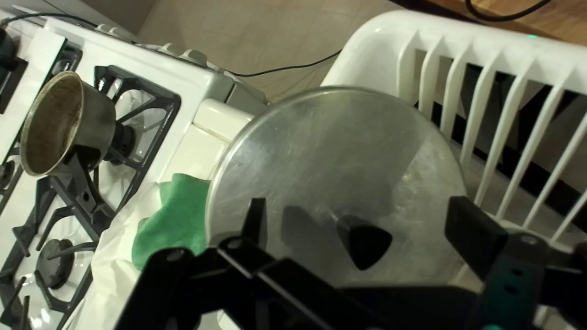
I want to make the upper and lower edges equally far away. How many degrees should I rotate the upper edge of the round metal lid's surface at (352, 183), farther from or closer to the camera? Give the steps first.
Normal (right, down, forward): x=0.20, y=0.06, z=-0.98
Result: Turn it farther from the camera by 7 degrees.
